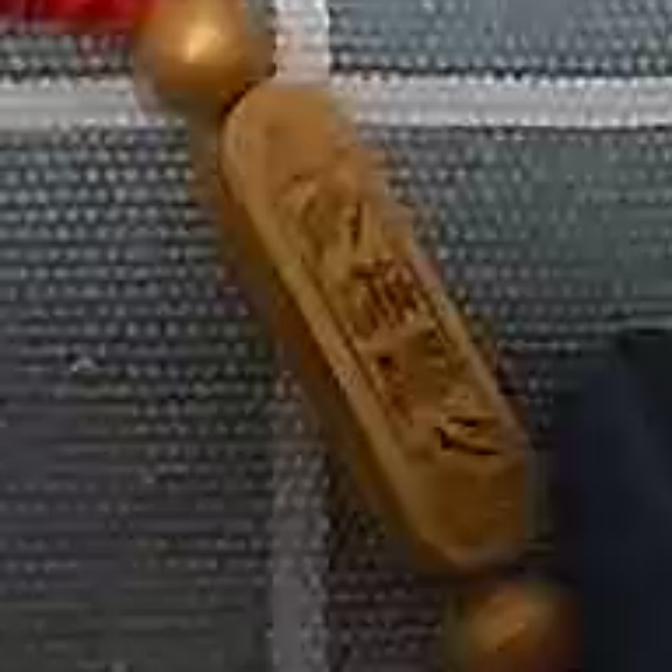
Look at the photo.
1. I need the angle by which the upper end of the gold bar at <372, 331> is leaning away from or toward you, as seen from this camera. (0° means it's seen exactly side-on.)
Away from me by 3°
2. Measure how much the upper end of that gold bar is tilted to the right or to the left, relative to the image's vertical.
To the left by 28°
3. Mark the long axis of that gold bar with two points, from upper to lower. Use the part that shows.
<246, 93> and <497, 568>
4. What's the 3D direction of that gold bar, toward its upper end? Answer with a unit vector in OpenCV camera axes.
x=-0.46, y=-0.88, z=0.06
